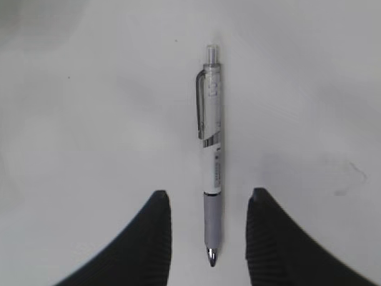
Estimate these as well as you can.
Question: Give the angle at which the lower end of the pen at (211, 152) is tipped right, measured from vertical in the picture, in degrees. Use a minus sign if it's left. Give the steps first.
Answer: Ends: lower (214, 266); upper (207, 45)
Result: 2

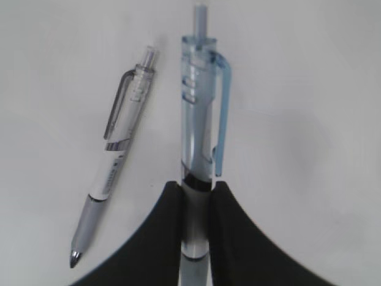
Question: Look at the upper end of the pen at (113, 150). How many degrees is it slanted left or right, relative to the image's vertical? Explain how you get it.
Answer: Ends: upper (148, 45); lower (74, 268)
Result: Right by 18 degrees

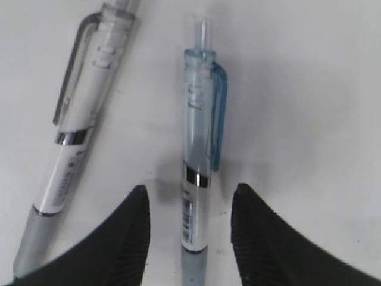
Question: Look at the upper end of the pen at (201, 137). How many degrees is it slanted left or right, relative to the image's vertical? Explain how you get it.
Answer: Ends: upper (207, 17); lower (195, 258)
Result: Right by 3 degrees

